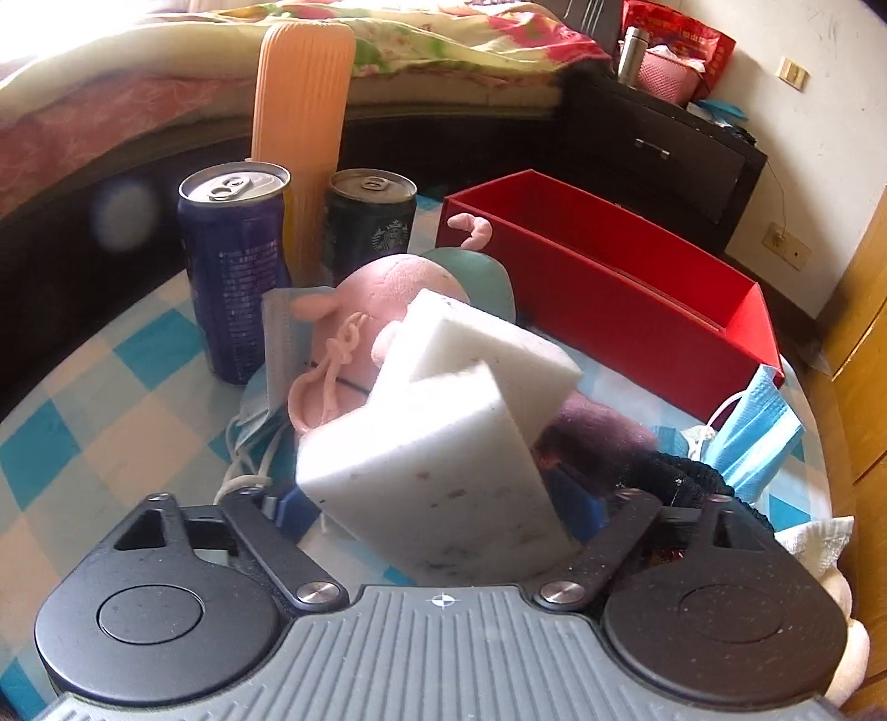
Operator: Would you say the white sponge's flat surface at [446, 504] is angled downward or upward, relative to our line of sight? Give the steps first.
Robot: Normal (right, down, forward): x=0.08, y=0.42, z=-0.90
Result: down
